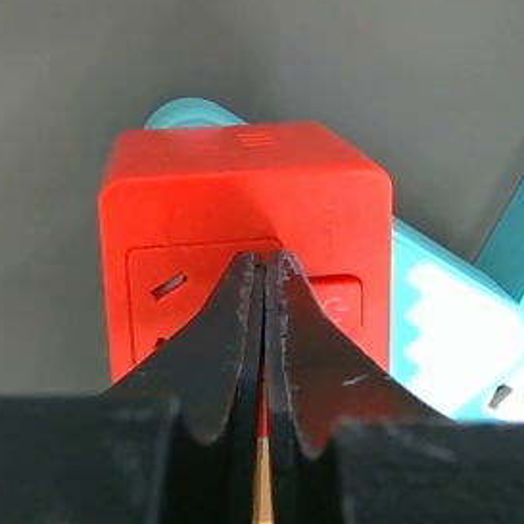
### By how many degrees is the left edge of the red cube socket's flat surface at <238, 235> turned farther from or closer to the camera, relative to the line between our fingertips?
11 deg closer.

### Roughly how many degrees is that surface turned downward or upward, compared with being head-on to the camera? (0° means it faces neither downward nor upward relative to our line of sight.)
14 deg down.

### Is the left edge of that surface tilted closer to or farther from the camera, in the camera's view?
Closer.

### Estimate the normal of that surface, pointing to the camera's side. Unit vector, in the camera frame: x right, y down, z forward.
(0.18, 0.28, -0.94)

